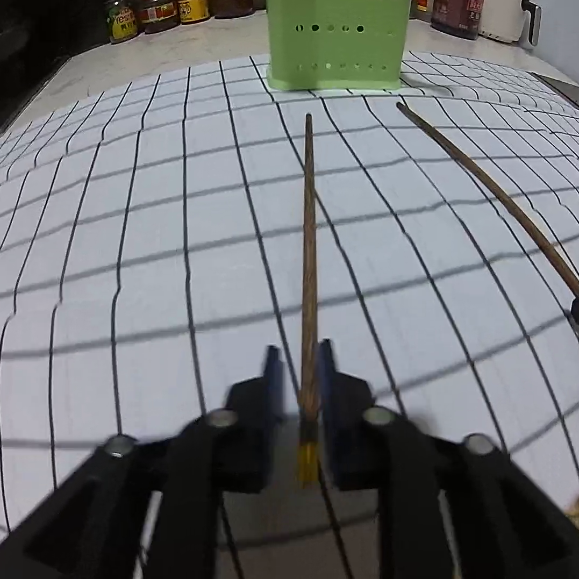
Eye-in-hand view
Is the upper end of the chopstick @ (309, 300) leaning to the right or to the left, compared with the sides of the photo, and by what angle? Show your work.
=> Ends: upper (308, 113); lower (307, 486)
Result: 0°
